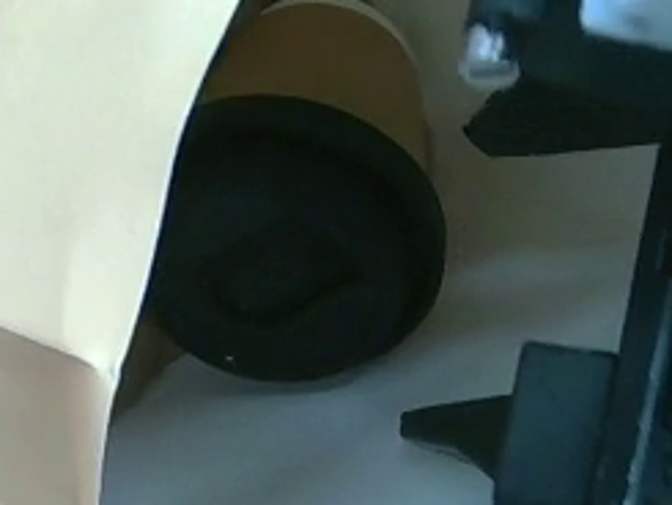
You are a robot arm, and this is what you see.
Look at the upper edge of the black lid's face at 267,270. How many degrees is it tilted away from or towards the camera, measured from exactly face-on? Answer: 35° towards
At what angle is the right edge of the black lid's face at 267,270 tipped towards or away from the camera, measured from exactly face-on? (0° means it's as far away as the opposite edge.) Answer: 3° towards
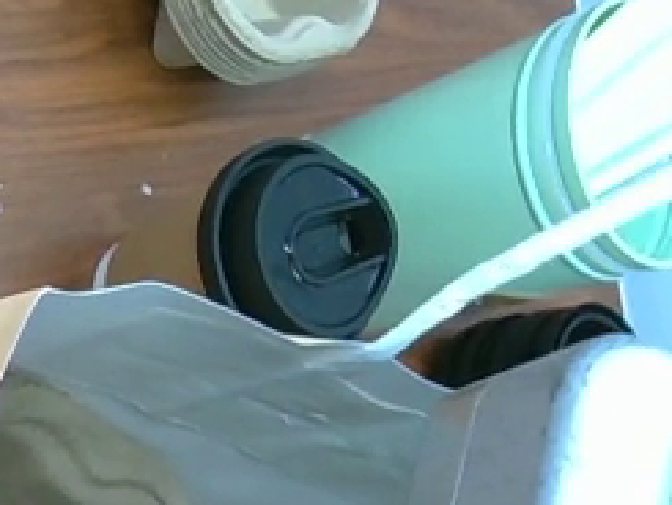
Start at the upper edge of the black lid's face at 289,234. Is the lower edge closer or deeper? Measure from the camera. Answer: closer
